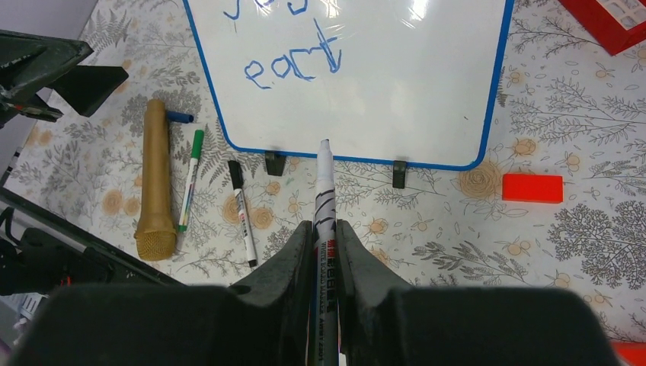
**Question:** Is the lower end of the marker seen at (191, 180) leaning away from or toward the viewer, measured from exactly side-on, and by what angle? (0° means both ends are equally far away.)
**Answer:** 11 deg toward the viewer

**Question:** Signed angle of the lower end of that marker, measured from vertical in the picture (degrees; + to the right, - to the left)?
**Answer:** -11

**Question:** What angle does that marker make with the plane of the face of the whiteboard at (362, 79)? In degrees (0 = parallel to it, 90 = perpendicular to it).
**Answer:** 48 deg

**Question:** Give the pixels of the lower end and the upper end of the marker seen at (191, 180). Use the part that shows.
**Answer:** (181, 231) and (200, 129)

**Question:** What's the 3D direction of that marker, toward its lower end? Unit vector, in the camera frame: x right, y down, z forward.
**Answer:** [-0.09, 0.97, -0.23]

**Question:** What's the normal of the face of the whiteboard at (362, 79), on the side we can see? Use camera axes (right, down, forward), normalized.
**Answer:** [-0.34, 0.56, -0.76]

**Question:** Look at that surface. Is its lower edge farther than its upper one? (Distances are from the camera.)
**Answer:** Yes

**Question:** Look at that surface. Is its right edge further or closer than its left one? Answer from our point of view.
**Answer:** Closer

